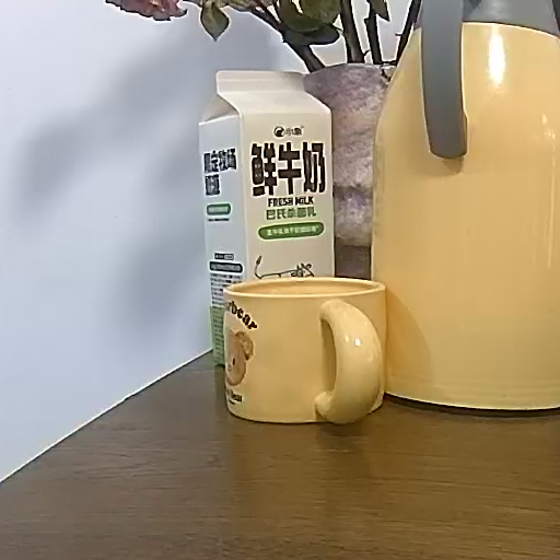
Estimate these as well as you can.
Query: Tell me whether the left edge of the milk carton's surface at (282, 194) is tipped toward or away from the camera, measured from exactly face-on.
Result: toward
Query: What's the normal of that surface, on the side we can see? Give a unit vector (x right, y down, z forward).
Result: (0.46, 0.05, -0.89)
